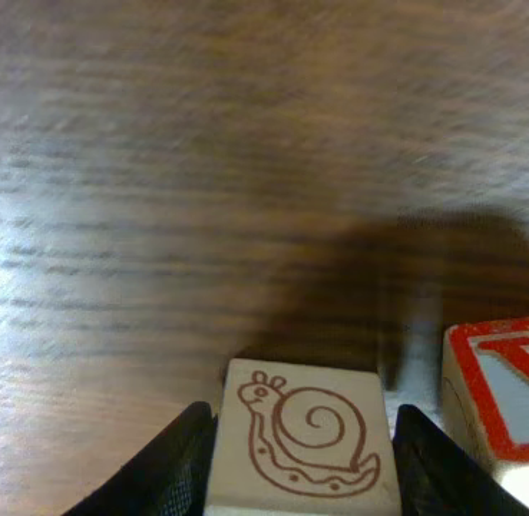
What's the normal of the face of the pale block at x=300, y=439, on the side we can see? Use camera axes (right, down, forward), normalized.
(0.07, -0.81, -0.58)
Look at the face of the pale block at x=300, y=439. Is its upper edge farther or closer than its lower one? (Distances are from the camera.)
Farther
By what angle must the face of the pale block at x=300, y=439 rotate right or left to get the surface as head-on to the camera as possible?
Turn it left by 8 degrees
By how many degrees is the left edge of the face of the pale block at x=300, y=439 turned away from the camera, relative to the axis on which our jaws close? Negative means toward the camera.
-6
